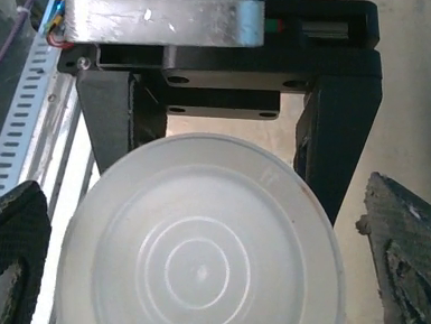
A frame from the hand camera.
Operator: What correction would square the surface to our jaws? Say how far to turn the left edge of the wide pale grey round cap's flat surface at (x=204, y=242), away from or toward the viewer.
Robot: turn it toward the viewer by 5 degrees
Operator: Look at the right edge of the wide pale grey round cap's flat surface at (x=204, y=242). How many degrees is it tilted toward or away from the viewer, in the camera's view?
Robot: toward by 6 degrees
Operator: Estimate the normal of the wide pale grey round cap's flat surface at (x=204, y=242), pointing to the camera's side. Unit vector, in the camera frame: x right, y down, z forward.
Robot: x=-0.08, y=-0.09, z=-0.99
